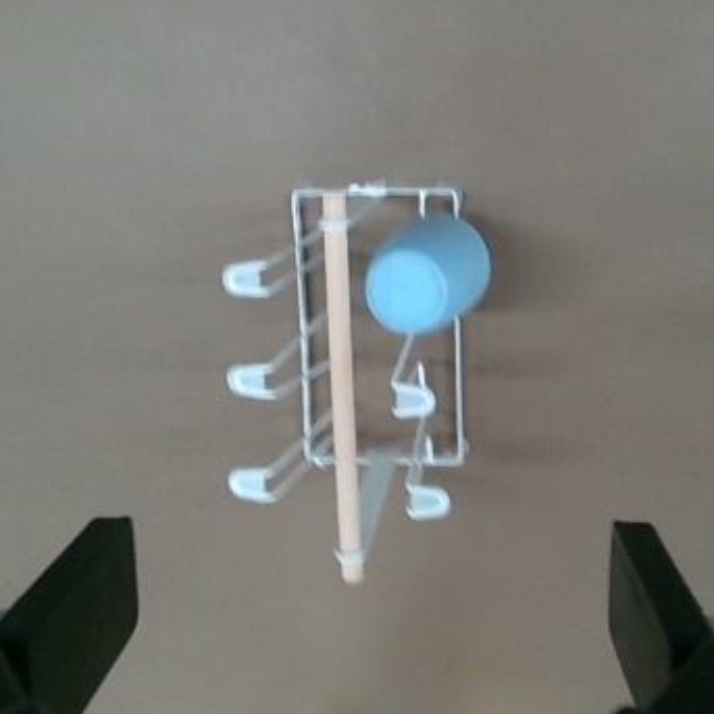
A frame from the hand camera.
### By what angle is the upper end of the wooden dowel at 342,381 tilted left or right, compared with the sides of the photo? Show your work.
Ends: upper 333,192; lower 351,582
Result: 3° left.

